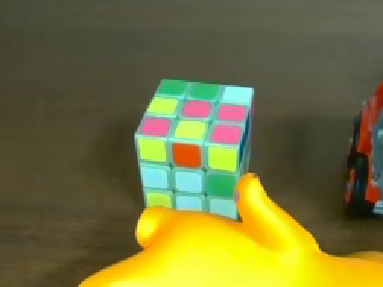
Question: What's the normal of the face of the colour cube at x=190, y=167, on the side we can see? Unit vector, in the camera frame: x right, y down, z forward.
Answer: (-0.24, 0.59, -0.78)

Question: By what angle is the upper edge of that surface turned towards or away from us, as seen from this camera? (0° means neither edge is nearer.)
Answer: Towards by 40 deg

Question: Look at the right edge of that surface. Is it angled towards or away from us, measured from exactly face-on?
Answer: Towards

